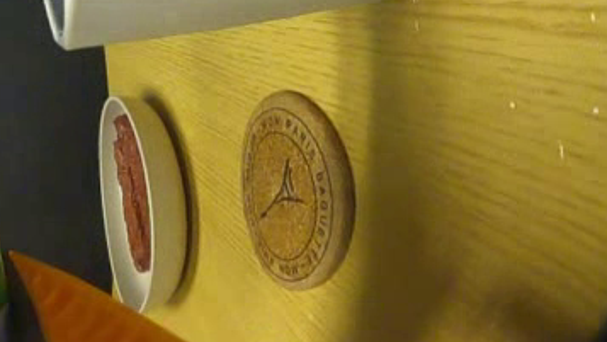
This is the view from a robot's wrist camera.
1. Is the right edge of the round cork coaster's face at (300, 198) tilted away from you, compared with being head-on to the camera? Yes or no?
No
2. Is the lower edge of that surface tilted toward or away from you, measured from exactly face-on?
Away
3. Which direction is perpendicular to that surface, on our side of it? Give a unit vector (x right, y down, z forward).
x=-0.84, y=0.14, z=-0.52
